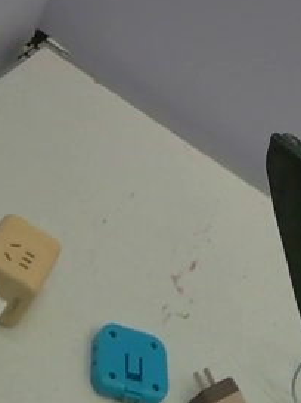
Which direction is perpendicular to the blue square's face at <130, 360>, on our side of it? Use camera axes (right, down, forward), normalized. (0.47, -0.62, -0.64)
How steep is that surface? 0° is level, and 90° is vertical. 1 deg
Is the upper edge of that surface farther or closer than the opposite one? farther
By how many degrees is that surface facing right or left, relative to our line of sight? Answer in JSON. {"direction": "right", "degrees": 30}
